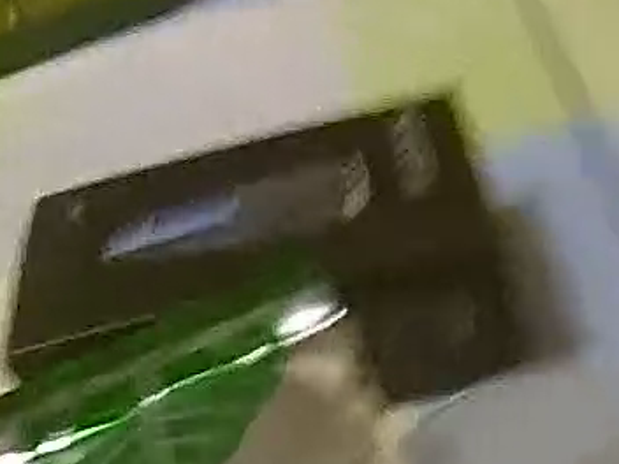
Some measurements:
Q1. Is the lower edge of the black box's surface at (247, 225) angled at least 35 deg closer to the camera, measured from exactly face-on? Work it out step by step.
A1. Normal (right, down, forward): x=-0.25, y=-0.80, z=-0.54
Result: Yep.

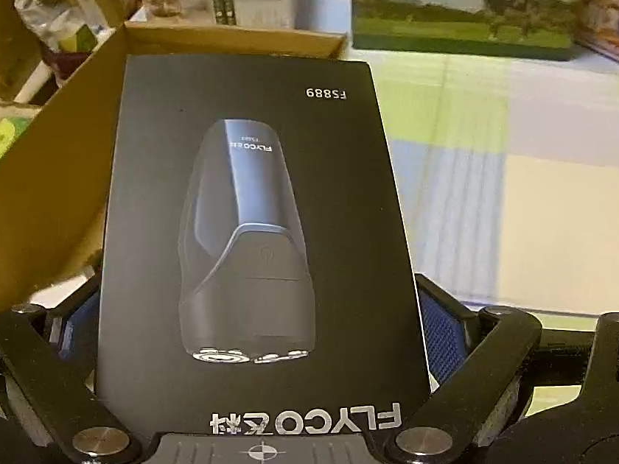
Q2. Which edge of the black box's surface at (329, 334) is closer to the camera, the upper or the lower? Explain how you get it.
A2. Normal (right, down, forward): x=0.17, y=-0.43, z=-0.89
Result: The lower edge.

